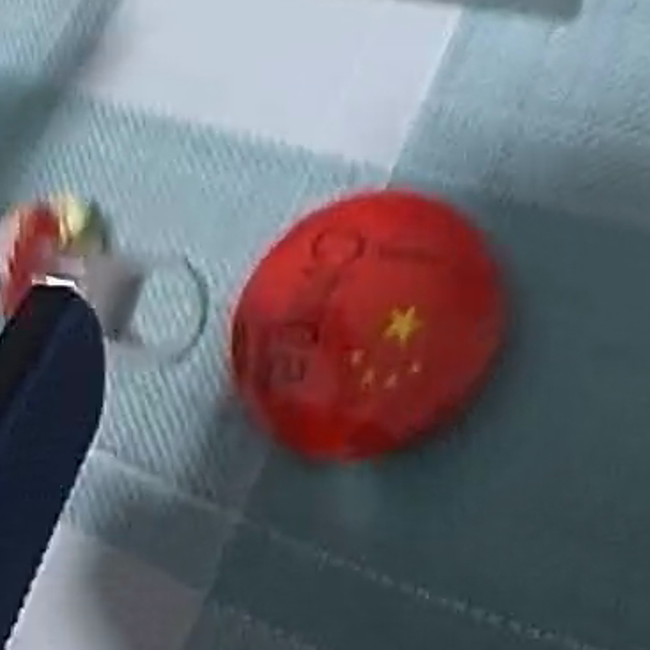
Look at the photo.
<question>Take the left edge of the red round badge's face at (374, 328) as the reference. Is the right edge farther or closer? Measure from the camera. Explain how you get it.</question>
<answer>Normal (right, down, forward): [-0.40, -0.39, -0.83]
Result: Closer</answer>
